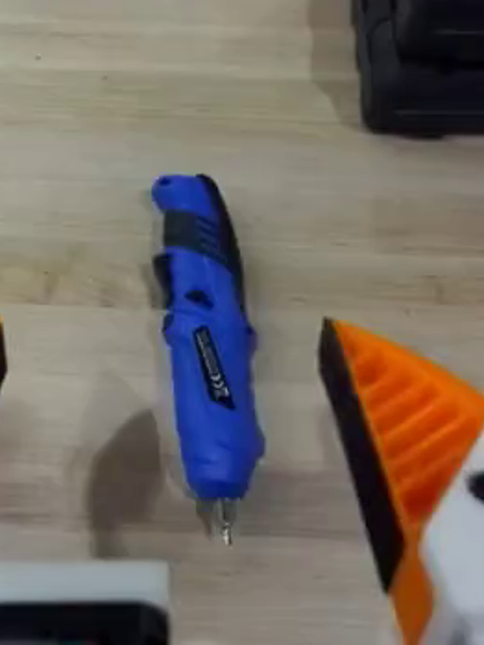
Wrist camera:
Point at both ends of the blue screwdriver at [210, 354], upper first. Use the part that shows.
[192, 172] and [229, 544]
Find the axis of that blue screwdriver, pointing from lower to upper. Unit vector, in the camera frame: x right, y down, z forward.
x=-0.11, y=-0.94, z=0.31
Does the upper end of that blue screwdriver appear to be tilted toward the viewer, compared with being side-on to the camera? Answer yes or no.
No.
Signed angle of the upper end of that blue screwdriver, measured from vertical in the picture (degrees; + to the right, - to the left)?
-6
